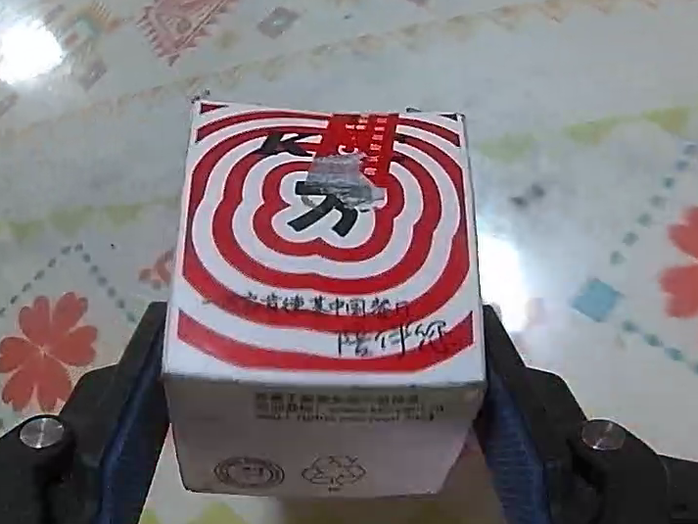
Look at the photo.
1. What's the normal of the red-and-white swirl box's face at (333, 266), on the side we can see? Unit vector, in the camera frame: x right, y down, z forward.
[0.12, -0.35, -0.93]
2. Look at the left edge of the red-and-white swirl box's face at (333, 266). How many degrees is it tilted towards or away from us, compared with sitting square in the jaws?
towards by 4°
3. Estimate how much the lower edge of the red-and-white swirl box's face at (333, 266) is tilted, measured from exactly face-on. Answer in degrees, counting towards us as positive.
20
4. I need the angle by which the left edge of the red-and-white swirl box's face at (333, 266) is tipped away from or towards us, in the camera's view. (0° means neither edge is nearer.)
towards by 6°
